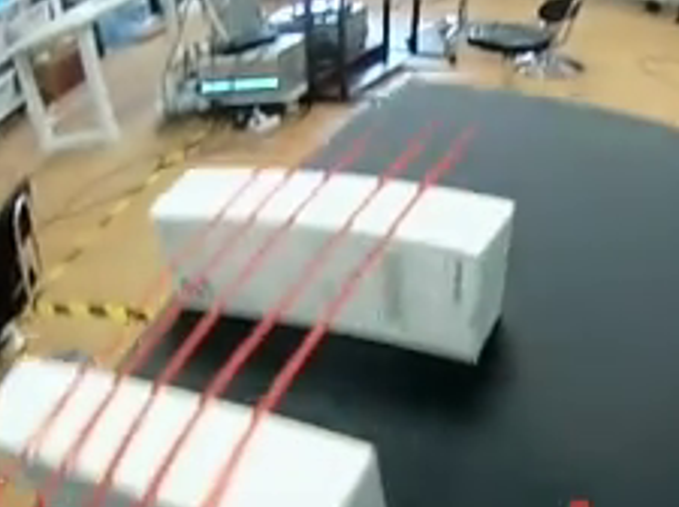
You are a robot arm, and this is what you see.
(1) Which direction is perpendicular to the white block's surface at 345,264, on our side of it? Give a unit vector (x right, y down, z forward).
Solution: [-0.45, 0.58, -0.68]
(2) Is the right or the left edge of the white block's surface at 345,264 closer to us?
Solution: the right edge
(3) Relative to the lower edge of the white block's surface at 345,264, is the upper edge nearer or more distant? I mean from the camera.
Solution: nearer
